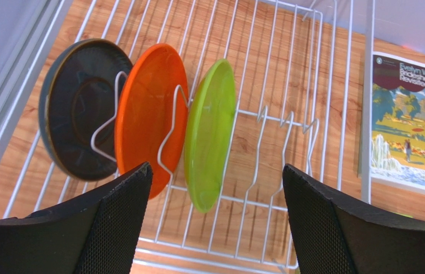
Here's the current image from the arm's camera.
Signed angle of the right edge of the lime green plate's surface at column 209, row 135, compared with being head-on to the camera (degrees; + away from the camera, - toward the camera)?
71
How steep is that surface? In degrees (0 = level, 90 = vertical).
68 degrees
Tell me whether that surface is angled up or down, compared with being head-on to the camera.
Down
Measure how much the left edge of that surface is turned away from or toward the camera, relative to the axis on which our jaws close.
72 degrees toward the camera
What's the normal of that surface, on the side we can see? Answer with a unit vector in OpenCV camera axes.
x=0.94, y=0.13, z=-0.31
